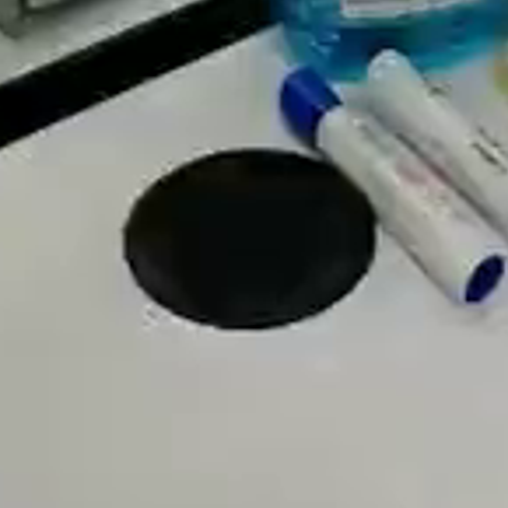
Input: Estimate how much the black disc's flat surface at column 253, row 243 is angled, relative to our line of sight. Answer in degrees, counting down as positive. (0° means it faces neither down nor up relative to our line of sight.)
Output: -53
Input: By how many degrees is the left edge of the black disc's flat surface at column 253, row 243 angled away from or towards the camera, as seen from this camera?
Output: Away by 2°.
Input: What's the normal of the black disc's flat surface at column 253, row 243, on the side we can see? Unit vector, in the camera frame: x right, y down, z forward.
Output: x=-0.02, y=-0.79, z=-0.61
